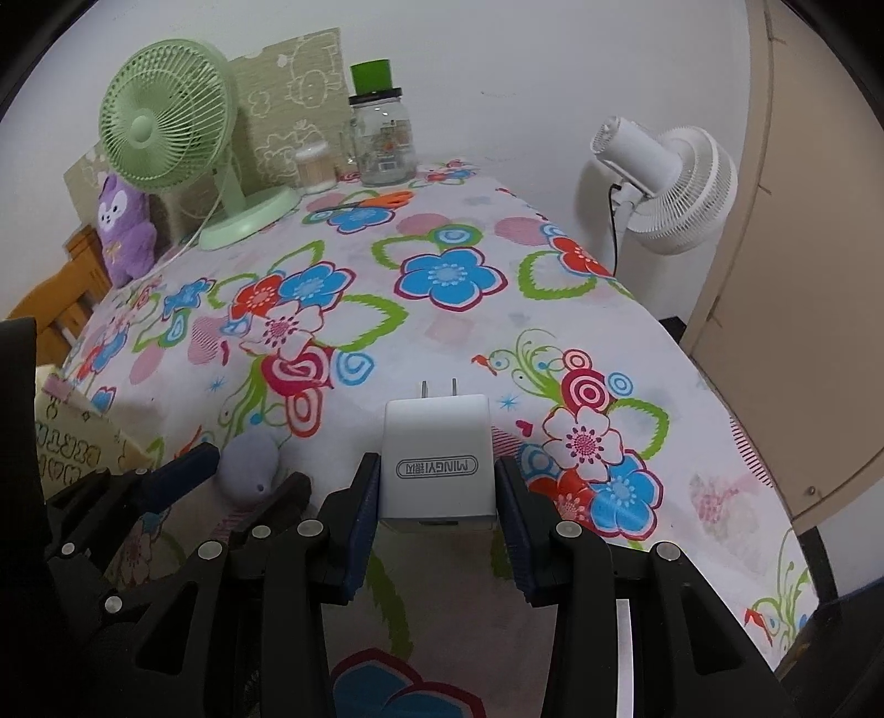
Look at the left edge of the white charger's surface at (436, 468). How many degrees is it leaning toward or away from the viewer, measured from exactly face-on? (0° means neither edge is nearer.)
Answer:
Away by 7°
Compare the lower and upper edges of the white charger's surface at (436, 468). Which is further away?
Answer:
Upper
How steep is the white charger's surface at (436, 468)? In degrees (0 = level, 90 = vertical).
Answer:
7°
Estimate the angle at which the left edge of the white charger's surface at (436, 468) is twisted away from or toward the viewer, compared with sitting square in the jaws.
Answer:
Away by 6°
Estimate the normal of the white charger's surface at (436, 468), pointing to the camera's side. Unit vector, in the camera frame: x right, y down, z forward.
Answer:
x=-0.10, y=-0.59, z=-0.80
